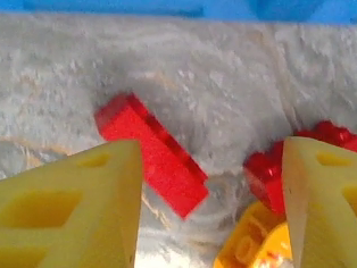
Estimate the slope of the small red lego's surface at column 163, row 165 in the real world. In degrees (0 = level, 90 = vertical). 1°
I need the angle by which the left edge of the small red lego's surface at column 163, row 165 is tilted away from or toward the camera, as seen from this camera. toward by 14°
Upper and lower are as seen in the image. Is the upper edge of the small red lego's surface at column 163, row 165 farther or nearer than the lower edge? nearer
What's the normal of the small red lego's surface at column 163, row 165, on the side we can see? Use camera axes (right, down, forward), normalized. [0.26, 0.29, -0.92]
